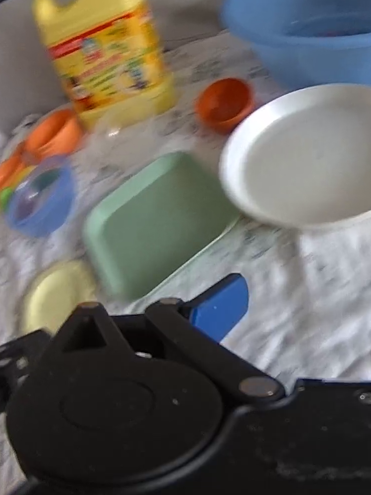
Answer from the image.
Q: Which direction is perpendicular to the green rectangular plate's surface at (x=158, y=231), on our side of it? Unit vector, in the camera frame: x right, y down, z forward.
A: x=-0.44, y=-0.53, z=-0.73
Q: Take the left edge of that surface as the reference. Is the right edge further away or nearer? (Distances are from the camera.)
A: nearer
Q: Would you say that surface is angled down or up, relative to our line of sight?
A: up
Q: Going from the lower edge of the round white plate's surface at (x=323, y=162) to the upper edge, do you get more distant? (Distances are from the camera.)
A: yep
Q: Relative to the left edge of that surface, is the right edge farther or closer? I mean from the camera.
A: closer
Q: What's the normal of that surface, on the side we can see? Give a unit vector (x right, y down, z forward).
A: x=-0.45, y=-0.53, z=-0.72
